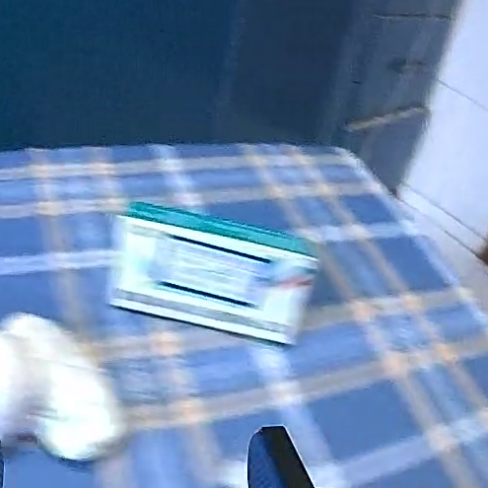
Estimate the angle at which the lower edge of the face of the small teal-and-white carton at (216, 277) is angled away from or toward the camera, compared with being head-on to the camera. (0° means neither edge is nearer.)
Away from the camera by 30 degrees
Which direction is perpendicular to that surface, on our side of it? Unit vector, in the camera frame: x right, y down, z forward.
x=-0.06, y=0.45, z=-0.89
